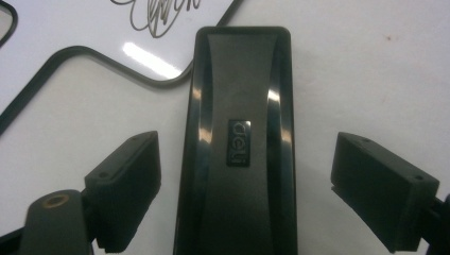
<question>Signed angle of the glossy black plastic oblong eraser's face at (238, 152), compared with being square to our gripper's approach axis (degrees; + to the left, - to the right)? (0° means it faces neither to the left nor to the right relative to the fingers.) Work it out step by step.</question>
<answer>Normal (right, down, forward): x=-0.05, y=-0.26, z=-0.97
Fingers: x=-0.01, y=-0.31, z=0.95
Result: 4</answer>
